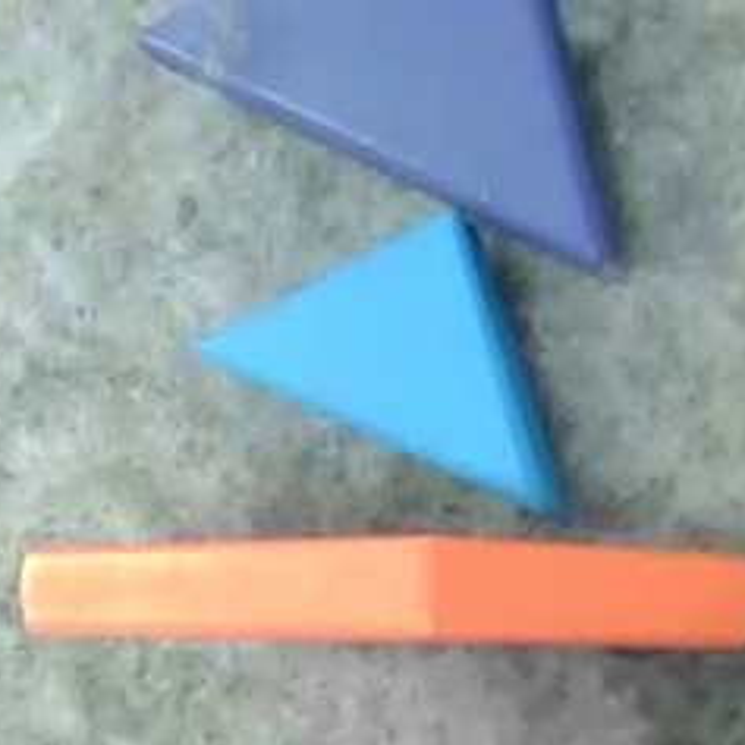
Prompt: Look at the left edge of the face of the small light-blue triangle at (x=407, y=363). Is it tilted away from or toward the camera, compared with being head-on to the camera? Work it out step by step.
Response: Normal (right, down, forward): x=-0.43, y=-0.27, z=-0.86
Result: Away.

